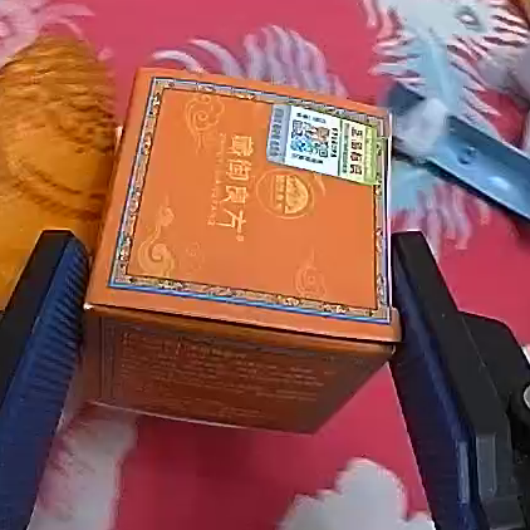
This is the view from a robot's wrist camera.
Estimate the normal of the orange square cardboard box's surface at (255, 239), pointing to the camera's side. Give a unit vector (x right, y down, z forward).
x=0.15, y=-0.40, z=-0.90
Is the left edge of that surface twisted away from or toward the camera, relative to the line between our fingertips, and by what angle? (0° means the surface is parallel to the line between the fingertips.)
toward the camera by 6 degrees
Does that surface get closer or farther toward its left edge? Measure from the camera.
closer
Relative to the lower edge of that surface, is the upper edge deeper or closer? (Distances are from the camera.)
deeper
